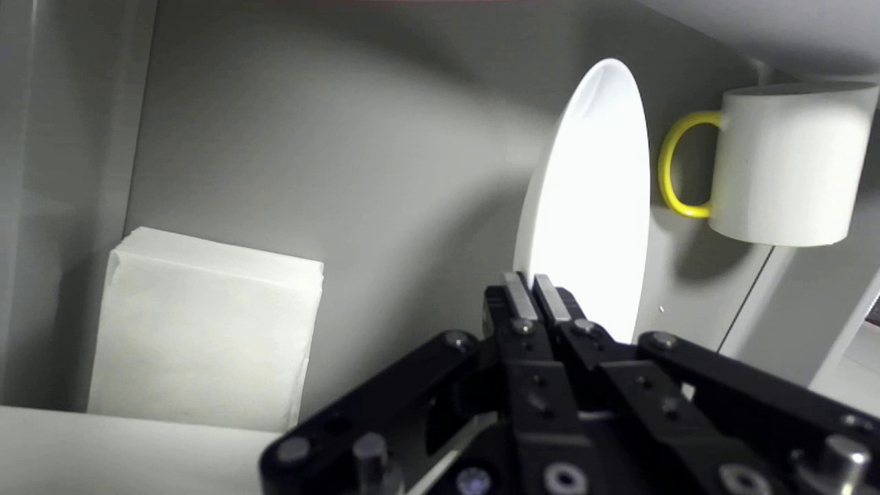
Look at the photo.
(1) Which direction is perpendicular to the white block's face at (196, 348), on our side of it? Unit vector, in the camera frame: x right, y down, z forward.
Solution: x=0.26, y=0.30, z=-0.92
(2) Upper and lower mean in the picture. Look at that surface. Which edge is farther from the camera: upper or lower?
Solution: lower
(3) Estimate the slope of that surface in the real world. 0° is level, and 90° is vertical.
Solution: 2°
